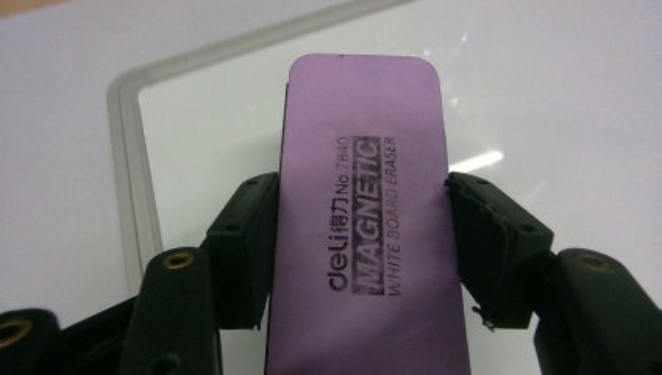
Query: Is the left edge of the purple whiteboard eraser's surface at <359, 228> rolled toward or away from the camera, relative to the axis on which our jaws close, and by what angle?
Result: toward the camera by 1 degree
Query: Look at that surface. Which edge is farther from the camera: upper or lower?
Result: the upper edge
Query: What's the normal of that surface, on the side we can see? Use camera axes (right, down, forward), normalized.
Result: [0.02, -0.36, -0.93]
